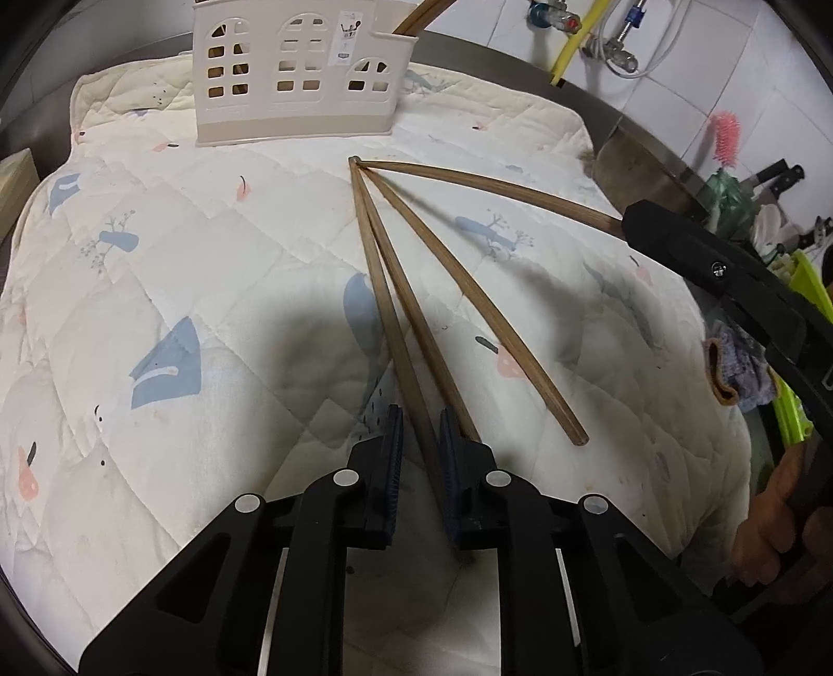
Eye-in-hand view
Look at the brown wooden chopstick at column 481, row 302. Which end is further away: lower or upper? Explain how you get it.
Ends: upper column 367, row 169; lower column 584, row 444
Axis, lower to upper (right, down, forward): [-0.52, -0.78, 0.34]
Result: Upper
